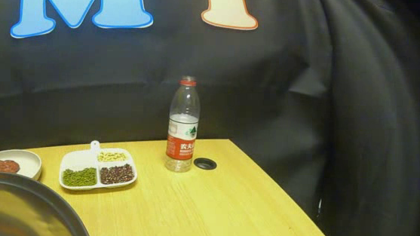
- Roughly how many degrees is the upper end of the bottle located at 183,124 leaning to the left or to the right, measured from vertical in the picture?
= to the right by 6°
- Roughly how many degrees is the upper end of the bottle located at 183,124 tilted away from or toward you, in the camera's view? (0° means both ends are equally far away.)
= toward me by 7°
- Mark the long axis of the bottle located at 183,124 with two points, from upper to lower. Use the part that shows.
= 187,76 and 177,171
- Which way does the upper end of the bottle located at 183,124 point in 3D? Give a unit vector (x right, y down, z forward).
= (0.13, -0.99, -0.08)
